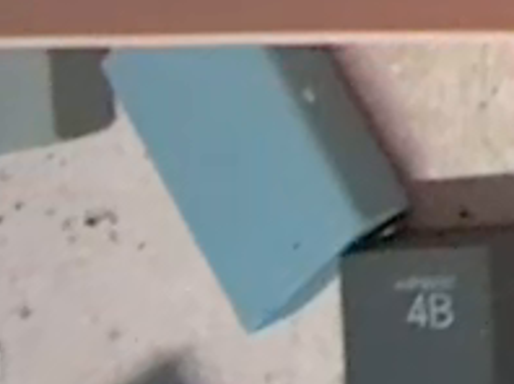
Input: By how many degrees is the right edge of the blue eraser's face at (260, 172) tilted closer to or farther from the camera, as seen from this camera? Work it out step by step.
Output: Normal (right, down, forward): [-0.67, 0.21, -0.71]
Result: closer to the camera by 43 degrees
